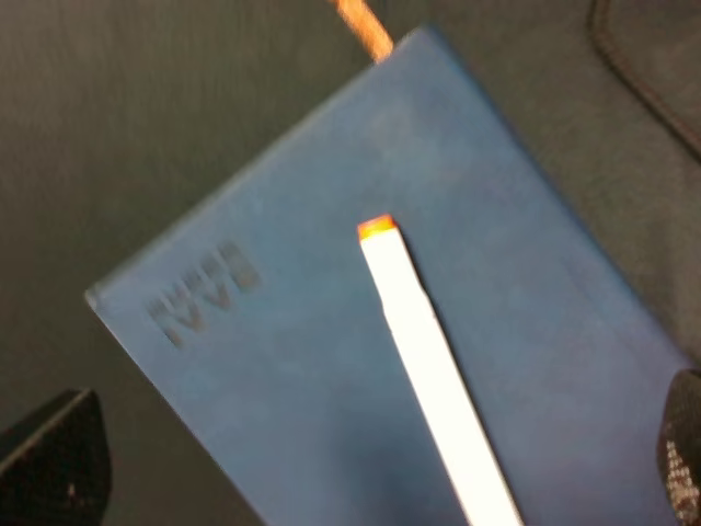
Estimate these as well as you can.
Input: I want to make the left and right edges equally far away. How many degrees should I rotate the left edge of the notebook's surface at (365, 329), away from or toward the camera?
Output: Turn it 2° toward the camera
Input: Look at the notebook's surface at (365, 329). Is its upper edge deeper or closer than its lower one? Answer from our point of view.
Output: Closer
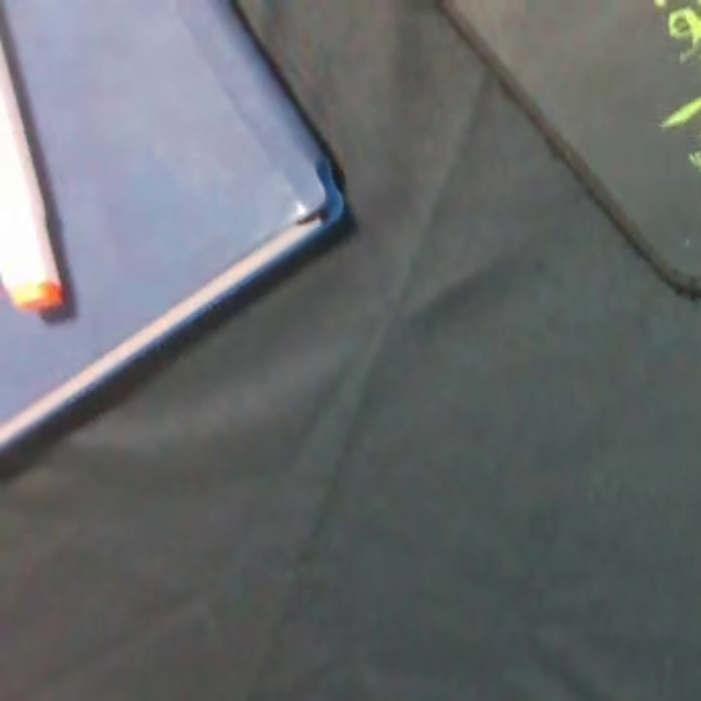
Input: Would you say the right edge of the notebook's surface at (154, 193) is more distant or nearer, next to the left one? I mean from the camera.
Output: Nearer
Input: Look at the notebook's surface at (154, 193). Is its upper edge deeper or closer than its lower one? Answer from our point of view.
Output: Deeper
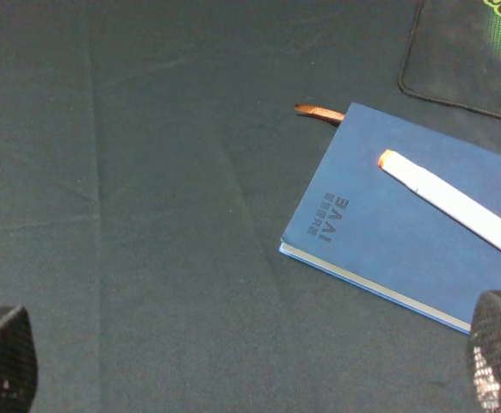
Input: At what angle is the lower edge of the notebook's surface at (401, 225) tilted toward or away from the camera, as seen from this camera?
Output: 31° toward the camera
